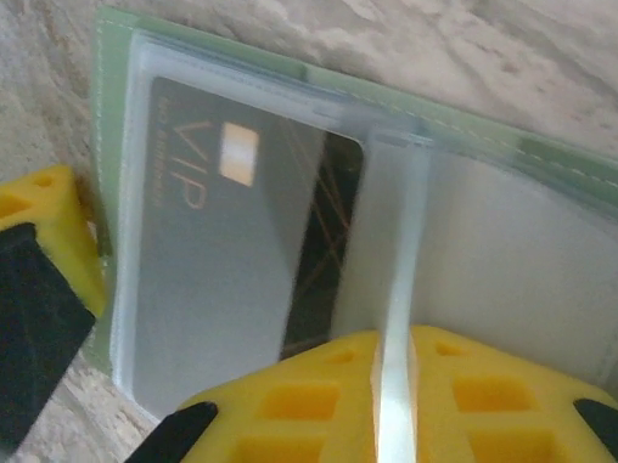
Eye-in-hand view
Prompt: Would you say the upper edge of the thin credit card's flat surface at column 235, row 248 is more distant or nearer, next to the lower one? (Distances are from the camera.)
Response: nearer

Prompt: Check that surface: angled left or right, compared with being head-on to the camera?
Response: left

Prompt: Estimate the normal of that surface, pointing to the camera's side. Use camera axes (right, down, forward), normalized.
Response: (-0.58, 0.23, -0.78)

